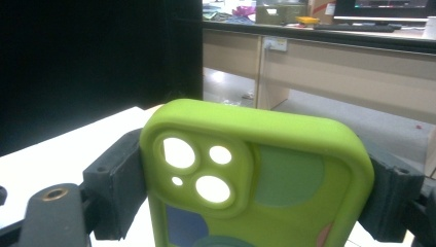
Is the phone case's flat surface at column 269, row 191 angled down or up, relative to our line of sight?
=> down
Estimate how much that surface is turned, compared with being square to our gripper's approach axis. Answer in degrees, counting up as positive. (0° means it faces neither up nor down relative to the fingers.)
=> -4
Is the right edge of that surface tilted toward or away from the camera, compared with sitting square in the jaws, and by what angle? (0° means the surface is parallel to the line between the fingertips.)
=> 12° toward
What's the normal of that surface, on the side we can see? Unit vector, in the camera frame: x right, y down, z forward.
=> x=-0.20, y=0.37, z=-0.91
